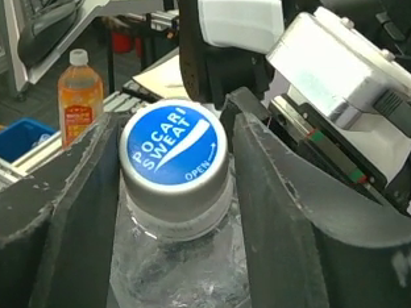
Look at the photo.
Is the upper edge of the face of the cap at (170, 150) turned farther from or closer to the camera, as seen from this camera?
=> Farther.
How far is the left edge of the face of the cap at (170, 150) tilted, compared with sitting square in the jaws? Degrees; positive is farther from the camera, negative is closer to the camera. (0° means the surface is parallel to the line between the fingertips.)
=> 1
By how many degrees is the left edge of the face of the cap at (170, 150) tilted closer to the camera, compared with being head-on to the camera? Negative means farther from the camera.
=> -3
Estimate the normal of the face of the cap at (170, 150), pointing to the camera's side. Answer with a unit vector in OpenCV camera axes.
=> x=0.00, y=-0.49, z=-0.87
